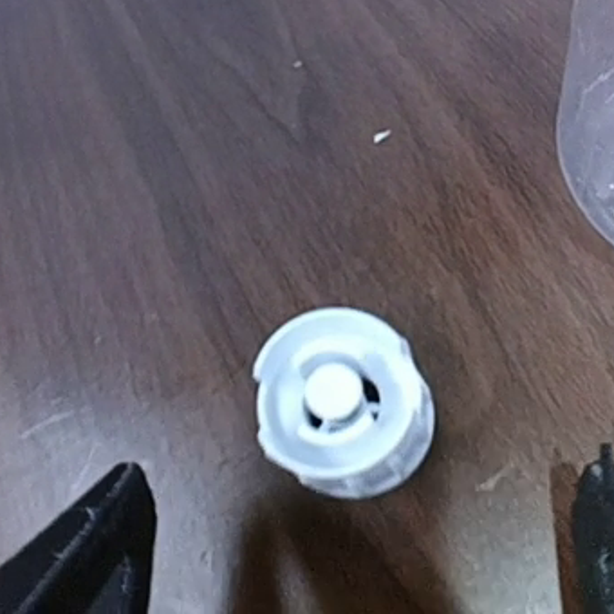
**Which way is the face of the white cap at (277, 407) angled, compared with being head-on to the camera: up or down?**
up

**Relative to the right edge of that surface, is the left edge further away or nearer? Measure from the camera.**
further away

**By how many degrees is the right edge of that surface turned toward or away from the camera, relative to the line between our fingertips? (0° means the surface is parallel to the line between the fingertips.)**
6 deg toward

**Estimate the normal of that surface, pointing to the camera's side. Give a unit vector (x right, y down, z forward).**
[-0.20, -0.31, -0.93]

